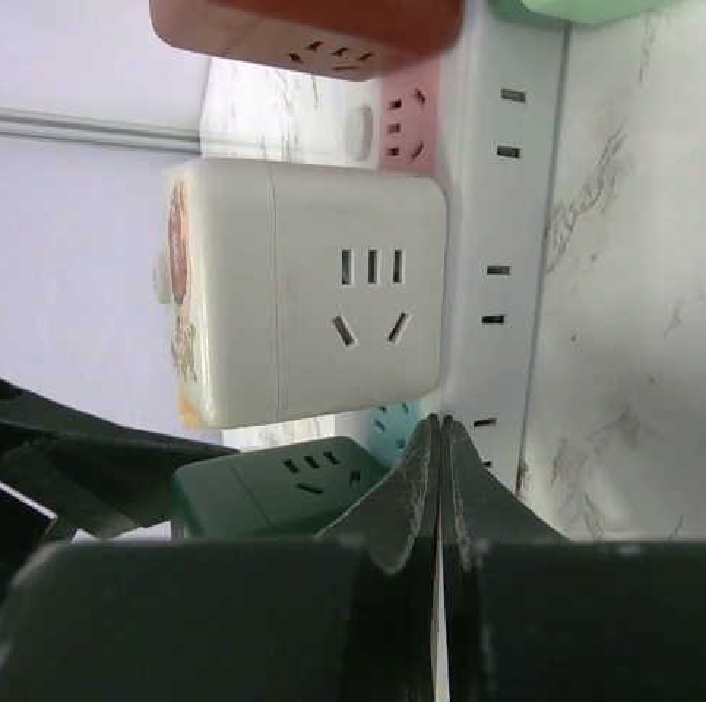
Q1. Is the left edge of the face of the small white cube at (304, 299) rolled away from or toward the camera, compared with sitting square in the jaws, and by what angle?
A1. 34 deg toward the camera

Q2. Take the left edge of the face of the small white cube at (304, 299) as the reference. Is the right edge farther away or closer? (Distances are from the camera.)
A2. Farther away

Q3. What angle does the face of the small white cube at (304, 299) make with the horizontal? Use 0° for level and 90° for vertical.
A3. 85 deg

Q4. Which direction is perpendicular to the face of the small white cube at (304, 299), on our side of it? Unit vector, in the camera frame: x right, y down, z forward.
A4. x=0.41, y=0.20, z=-0.89

